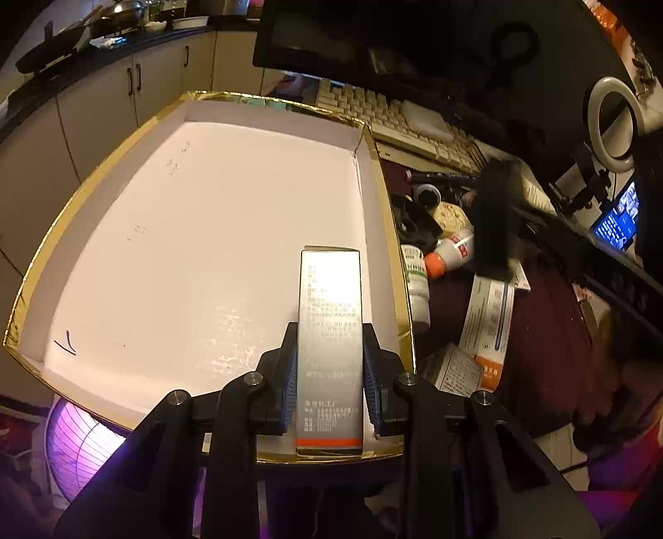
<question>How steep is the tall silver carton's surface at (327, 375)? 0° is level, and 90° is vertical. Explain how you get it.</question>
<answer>Normal (right, down, forward): x=0.07, y=-0.43, z=-0.90
Up: x=0.30, y=-0.53, z=-0.79
Result: 16 degrees</answer>
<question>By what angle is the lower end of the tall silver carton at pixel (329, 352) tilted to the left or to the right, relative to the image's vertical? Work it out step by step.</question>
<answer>Ends: lower (329, 456); upper (328, 246)
Result: 0 degrees</answer>
